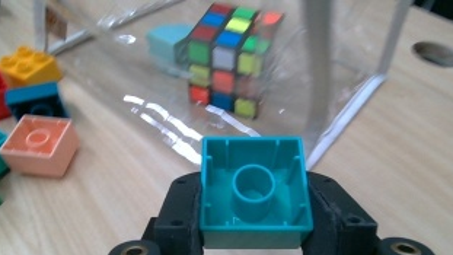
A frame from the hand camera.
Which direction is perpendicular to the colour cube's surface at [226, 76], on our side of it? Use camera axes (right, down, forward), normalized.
(-0.33, 0.67, -0.67)
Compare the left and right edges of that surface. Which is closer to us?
the right edge
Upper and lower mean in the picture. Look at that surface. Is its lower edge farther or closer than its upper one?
farther
